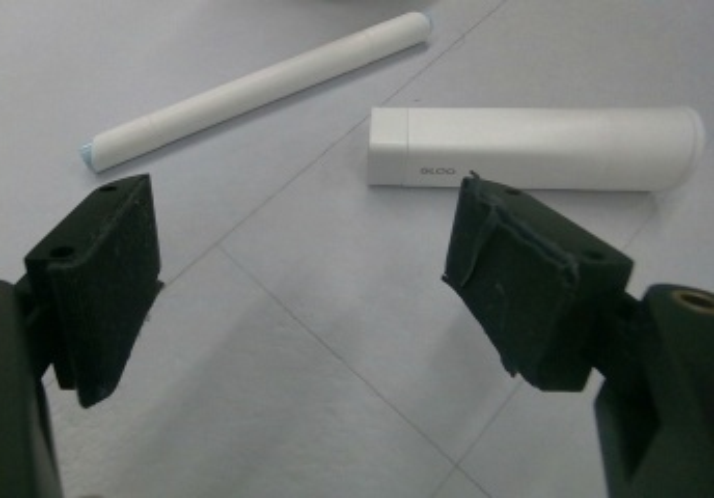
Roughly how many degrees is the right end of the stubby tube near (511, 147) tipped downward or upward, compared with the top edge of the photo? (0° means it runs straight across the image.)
Down by 1°.
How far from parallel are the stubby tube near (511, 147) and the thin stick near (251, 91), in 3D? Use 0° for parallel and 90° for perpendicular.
32°.
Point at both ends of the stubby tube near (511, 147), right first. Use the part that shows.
(702, 151) and (369, 144)
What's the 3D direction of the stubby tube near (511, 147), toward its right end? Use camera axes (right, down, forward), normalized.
[1.00, 0.07, -0.02]
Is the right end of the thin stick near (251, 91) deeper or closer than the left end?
Deeper.
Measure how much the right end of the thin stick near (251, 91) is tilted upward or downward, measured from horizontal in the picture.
Up by 21°.
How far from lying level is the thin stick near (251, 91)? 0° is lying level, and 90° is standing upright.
0°.
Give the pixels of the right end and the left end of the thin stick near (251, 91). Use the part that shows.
(430, 22) and (82, 158)
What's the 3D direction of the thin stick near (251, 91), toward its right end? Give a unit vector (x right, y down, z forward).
[0.88, -0.39, 0.26]
